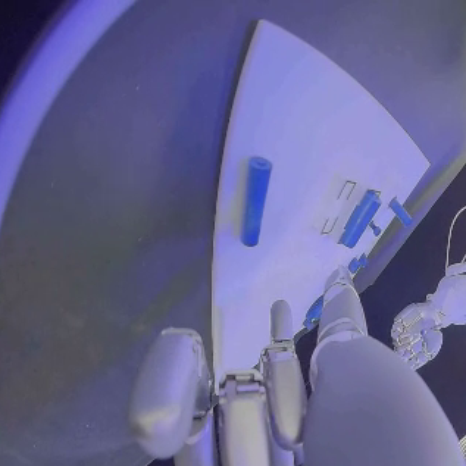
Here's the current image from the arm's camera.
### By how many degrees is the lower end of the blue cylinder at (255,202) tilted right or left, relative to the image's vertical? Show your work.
Ends: lower (249,246); upper (262,157)
Result: Left by 9 degrees

